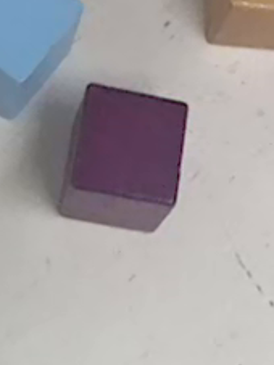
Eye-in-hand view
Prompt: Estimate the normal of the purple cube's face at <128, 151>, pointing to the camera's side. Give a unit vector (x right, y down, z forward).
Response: x=0.08, y=-0.24, z=-0.97

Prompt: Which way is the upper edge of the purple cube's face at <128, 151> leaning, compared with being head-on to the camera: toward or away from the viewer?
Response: Away

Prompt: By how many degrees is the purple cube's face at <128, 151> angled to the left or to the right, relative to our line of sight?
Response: 4 degrees right

